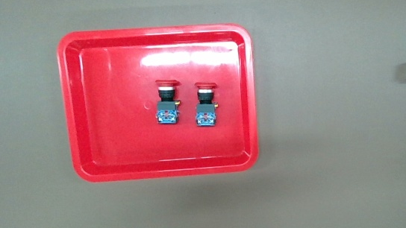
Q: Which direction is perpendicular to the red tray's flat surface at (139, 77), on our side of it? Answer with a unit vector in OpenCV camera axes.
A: [-0.06, 0.09, -0.99]
